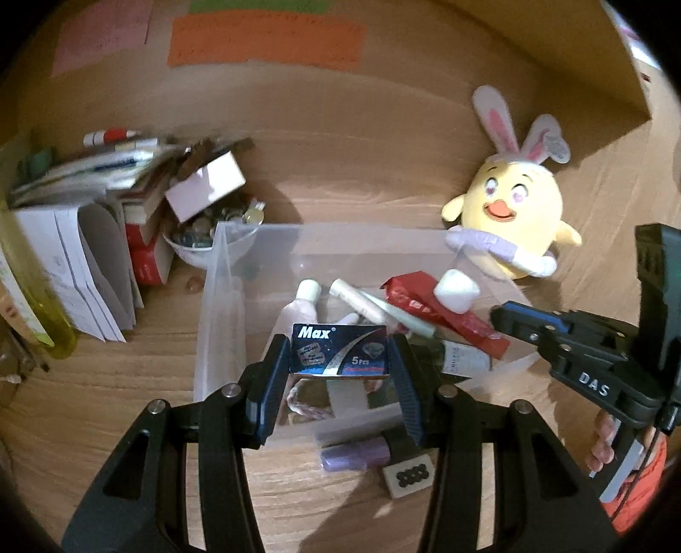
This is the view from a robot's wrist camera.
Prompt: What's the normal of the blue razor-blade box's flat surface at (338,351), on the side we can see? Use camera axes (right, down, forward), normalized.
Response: (0.03, -0.57, -0.82)

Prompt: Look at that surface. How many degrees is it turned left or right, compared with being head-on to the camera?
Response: Right by 1°

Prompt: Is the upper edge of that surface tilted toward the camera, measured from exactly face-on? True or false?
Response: False

